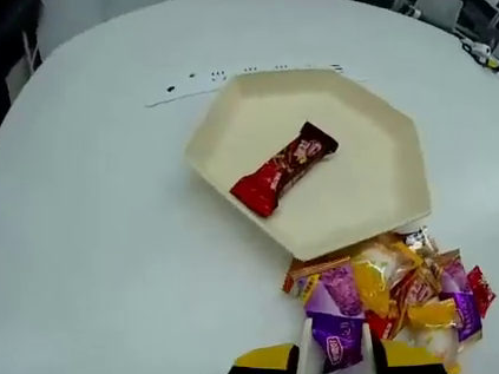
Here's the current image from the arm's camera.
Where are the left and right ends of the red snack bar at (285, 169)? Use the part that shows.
(244, 208) and (327, 131)
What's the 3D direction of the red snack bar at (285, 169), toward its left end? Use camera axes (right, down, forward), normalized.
x=-0.68, y=0.64, z=-0.37
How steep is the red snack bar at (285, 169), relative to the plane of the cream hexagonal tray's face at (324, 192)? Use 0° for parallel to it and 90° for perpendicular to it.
2°
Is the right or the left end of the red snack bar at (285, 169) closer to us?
the left end
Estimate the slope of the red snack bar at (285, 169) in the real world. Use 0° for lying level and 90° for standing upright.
3°
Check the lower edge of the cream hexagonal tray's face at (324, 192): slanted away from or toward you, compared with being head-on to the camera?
toward
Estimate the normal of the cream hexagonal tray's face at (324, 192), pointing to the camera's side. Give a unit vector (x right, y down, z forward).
x=0.00, y=-0.55, z=-0.84
